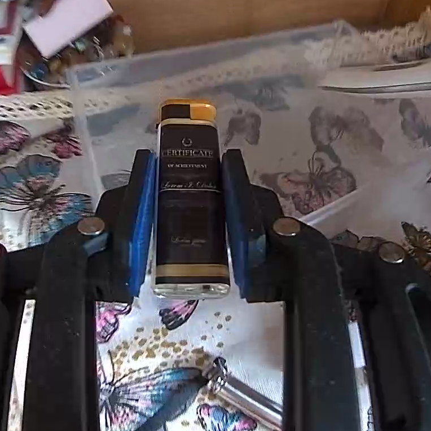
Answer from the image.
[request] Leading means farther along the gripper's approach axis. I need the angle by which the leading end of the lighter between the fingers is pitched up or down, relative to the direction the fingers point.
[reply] 23° up
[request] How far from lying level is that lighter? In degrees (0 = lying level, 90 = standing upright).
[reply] 0°
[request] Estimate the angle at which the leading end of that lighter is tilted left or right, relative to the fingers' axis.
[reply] 1° left
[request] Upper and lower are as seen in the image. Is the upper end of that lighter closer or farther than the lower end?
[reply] Farther
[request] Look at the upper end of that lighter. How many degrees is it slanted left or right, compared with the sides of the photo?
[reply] 1° left
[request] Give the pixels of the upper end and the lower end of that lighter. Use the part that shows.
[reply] (x=187, y=99) and (x=190, y=298)
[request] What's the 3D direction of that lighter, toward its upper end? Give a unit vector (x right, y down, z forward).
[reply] [-0.06, -0.89, 0.46]
